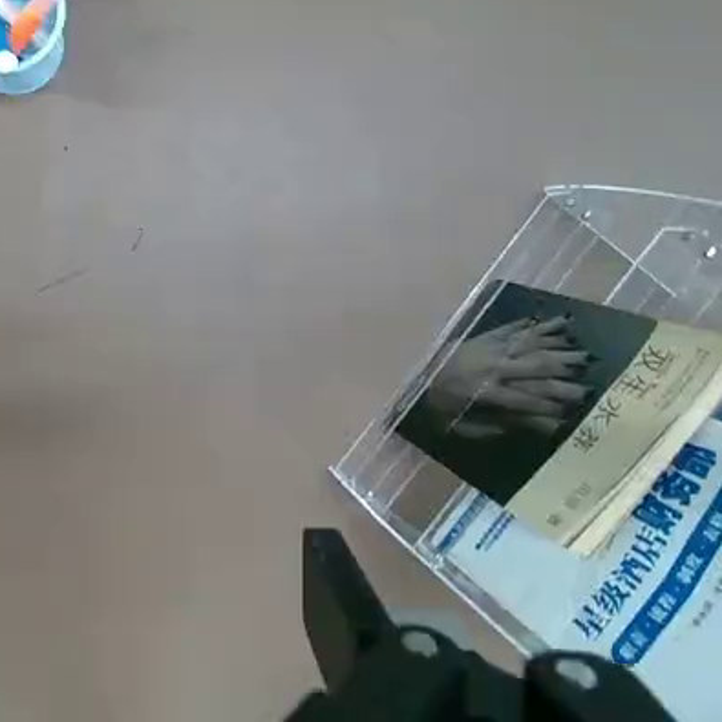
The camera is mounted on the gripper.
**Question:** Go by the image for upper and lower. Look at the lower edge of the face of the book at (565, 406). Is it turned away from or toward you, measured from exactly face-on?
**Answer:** Toward.

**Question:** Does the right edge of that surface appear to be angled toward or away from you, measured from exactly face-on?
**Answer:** Toward.

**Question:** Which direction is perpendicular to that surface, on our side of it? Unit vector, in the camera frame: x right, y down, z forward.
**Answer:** x=-0.64, y=-0.55, z=-0.54

